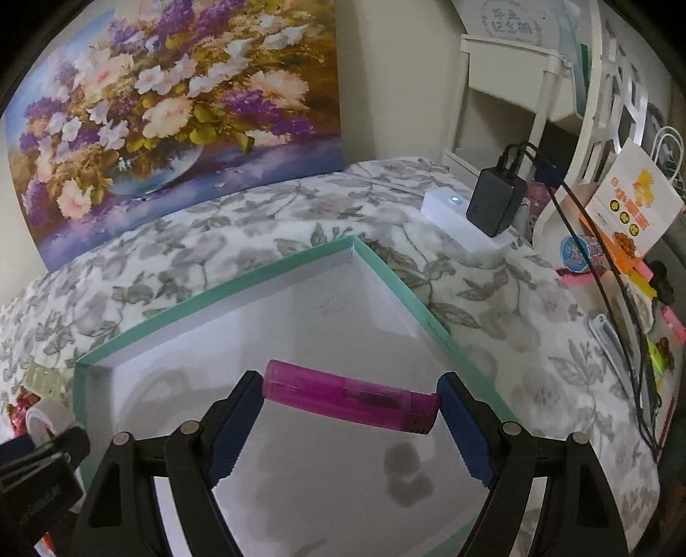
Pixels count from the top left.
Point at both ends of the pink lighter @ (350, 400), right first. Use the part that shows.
(437, 419) and (264, 374)
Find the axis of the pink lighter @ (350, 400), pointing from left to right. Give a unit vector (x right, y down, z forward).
(0.96, 0.23, -0.14)
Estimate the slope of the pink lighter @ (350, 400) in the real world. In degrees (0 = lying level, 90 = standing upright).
2 degrees
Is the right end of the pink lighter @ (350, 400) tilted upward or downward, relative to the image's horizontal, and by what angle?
down by 15 degrees
